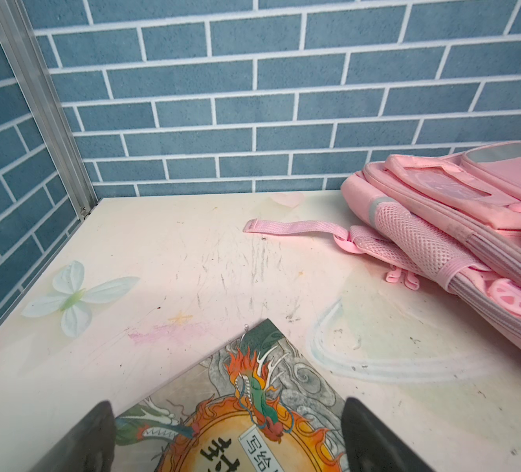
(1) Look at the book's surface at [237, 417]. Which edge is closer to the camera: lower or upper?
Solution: lower
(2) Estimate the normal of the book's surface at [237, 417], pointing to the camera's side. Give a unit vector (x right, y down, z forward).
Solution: (0.03, -0.83, -0.56)
